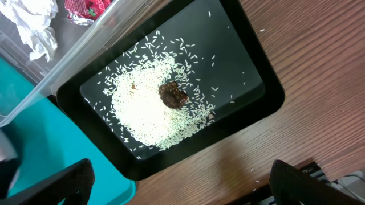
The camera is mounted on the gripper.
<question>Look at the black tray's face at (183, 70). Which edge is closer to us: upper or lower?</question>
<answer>upper</answer>
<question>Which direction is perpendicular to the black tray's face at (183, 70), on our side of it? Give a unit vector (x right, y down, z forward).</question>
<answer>x=-0.05, y=0.36, z=-0.93</answer>
